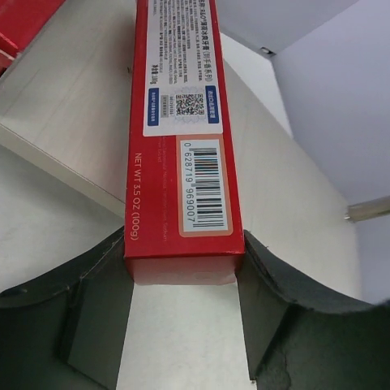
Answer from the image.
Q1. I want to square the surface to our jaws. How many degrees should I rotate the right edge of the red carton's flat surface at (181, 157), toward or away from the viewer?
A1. turn it toward the viewer by 2 degrees

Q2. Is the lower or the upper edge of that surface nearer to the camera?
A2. the lower edge

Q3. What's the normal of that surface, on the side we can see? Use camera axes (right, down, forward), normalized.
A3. (0.02, -0.44, -0.90)

